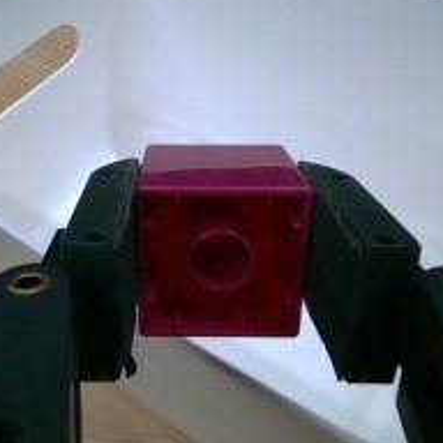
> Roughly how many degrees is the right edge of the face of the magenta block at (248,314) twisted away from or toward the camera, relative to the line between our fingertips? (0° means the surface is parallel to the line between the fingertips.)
0°.
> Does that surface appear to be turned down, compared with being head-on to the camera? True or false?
True.
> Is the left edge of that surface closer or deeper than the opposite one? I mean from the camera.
Closer.
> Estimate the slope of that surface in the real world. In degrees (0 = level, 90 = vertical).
54°.
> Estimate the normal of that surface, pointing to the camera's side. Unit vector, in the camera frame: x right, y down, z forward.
(0.09, 0.30, -0.95)
